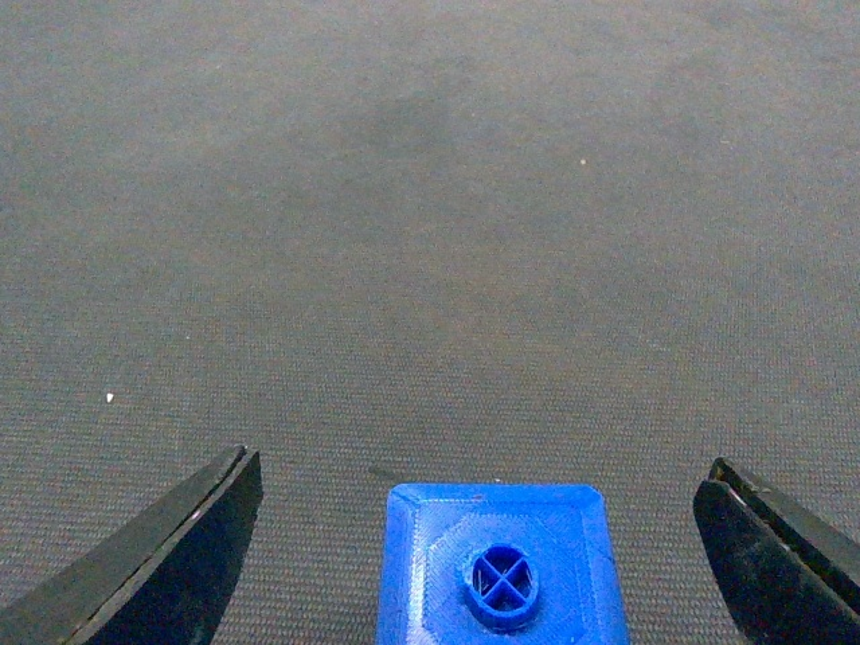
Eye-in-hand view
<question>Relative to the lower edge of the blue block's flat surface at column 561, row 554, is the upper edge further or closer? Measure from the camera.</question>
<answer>further</answer>
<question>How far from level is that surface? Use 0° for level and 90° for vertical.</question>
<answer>3°</answer>
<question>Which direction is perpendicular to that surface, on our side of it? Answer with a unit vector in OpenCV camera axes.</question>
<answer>[0.02, -0.73, -0.69]</answer>
